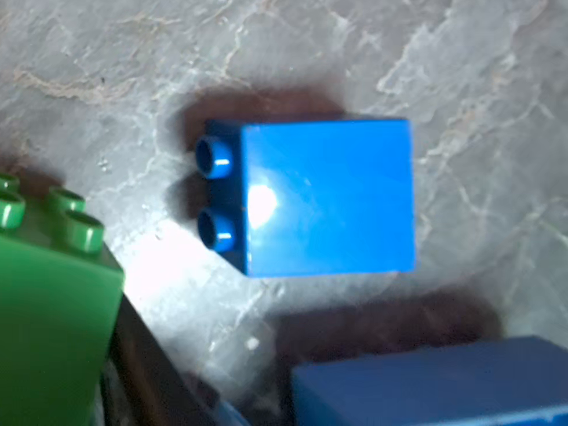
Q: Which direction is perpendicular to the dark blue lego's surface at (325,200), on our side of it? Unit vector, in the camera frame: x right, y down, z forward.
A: [0.57, 0.25, -0.78]
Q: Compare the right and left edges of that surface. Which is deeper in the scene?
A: right
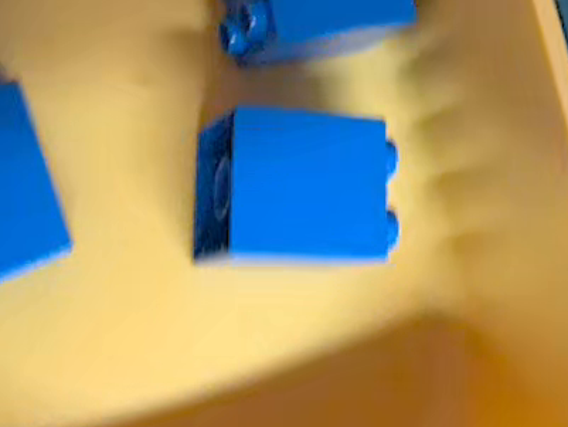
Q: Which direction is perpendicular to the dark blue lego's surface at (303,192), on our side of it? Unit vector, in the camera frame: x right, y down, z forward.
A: [0.34, -0.07, -0.94]
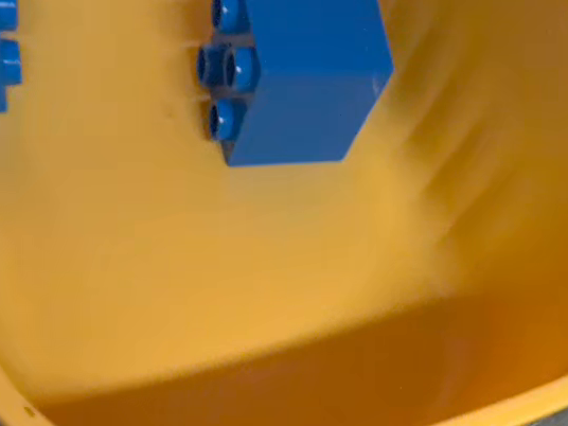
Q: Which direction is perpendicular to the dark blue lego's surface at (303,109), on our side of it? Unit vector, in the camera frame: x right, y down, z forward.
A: [0.25, 0.82, -0.51]
